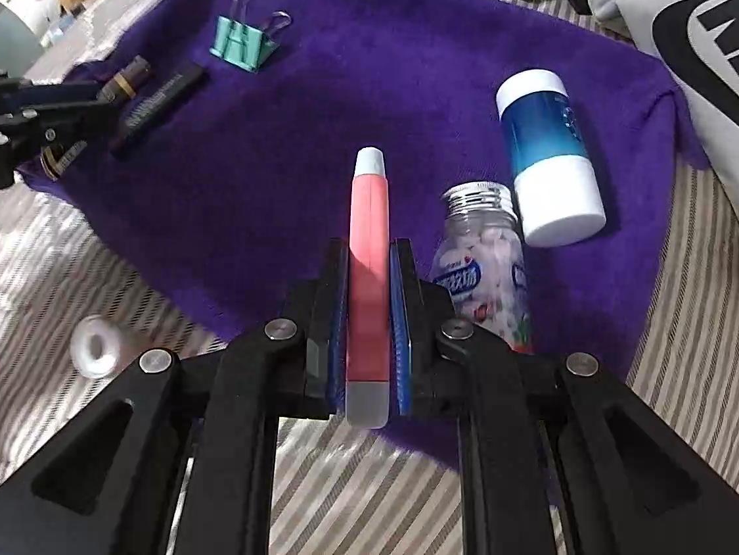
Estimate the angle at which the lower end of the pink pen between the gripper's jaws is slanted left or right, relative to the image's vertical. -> 0°
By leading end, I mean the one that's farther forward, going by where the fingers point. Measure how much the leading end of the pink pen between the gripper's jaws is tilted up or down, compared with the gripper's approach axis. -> Up by 38°
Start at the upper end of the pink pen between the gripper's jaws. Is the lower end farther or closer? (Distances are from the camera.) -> Closer
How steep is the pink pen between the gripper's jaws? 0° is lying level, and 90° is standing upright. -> 5°
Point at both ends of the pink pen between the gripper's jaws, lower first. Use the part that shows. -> (367,428) and (370,148)
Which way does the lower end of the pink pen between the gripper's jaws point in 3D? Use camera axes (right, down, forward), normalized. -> (-0.01, 0.94, -0.33)
